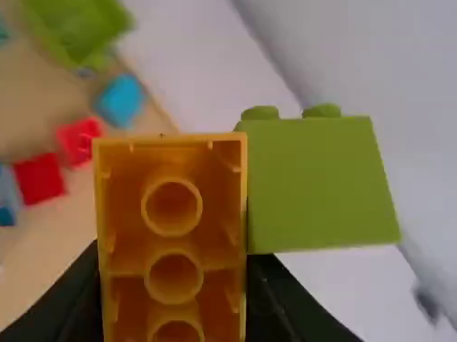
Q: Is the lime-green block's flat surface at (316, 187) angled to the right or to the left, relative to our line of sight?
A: To the right.
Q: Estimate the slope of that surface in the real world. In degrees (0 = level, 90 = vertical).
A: 33°.
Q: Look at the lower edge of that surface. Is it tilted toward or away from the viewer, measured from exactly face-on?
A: Toward the viewer.
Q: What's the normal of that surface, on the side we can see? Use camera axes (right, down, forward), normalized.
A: x=0.15, y=-0.32, z=-0.93
